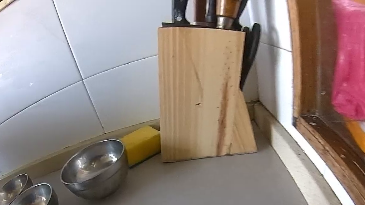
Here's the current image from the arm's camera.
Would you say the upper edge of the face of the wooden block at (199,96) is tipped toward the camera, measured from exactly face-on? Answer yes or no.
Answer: Yes.
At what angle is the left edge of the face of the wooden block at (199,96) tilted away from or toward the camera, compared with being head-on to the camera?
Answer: 0 degrees.
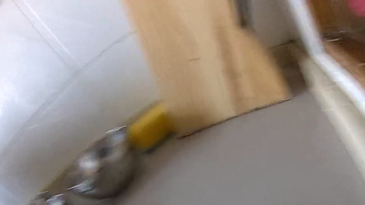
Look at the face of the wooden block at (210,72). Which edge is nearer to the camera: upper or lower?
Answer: The upper edge.
